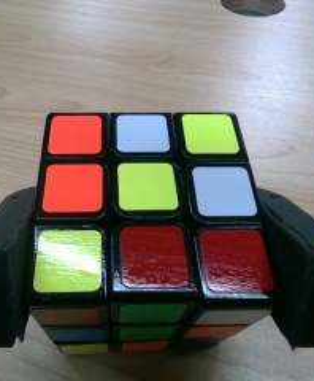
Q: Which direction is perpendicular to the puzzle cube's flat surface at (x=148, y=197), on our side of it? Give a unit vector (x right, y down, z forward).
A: (0.15, -0.48, -0.87)
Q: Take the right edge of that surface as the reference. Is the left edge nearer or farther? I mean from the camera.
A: nearer
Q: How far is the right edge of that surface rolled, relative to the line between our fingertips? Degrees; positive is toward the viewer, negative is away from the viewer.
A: -2
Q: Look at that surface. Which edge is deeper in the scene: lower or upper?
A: the upper edge
